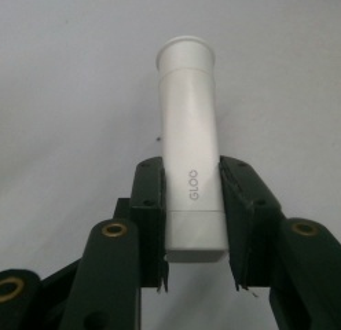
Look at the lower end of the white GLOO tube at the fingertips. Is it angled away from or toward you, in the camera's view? toward me
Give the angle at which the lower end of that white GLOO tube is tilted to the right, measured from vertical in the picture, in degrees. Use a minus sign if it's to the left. 4
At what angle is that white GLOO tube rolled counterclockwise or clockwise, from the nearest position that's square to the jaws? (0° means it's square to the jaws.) 2° counterclockwise
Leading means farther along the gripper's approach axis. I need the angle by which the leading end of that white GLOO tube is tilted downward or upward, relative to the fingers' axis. 52° upward
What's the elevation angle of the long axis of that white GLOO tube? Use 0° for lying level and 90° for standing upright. 11°
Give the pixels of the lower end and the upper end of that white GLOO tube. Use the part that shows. (197, 262) and (182, 37)
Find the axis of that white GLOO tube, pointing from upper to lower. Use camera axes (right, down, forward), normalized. (0.04, 0.94, -0.35)
